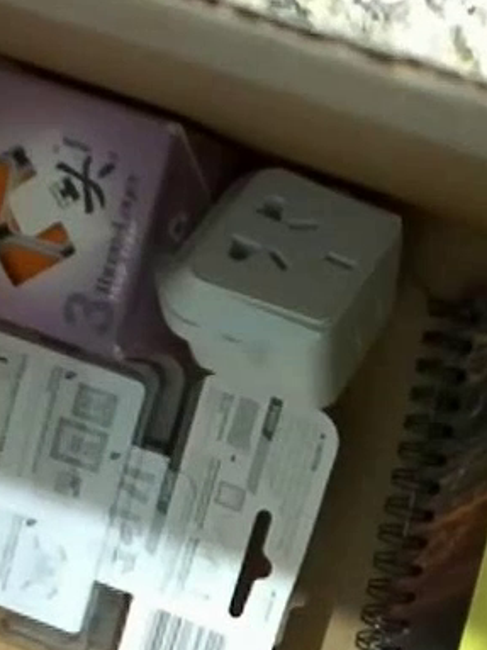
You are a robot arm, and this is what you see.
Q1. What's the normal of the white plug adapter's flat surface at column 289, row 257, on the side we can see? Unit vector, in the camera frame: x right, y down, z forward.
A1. x=-0.01, y=-0.62, z=-0.78

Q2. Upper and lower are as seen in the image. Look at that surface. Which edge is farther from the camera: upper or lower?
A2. The upper edge

